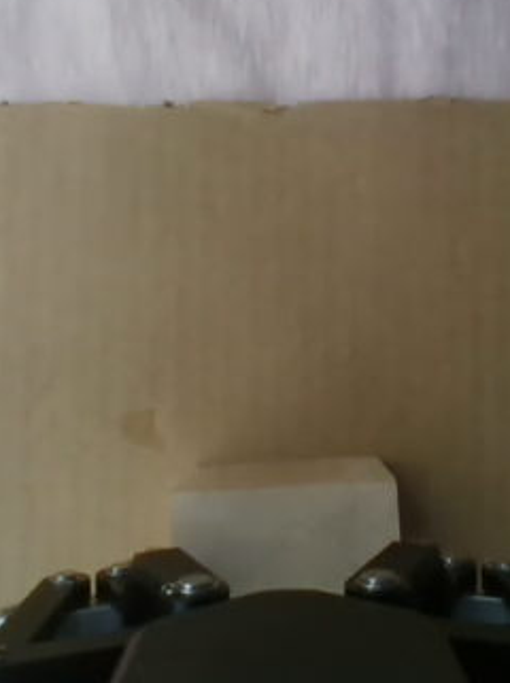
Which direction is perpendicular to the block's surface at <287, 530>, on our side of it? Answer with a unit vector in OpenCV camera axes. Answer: [-0.07, 0.01, -1.00]
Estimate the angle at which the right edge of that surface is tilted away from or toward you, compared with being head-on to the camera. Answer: 2° toward me.
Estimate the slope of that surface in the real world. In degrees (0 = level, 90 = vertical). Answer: 3°.
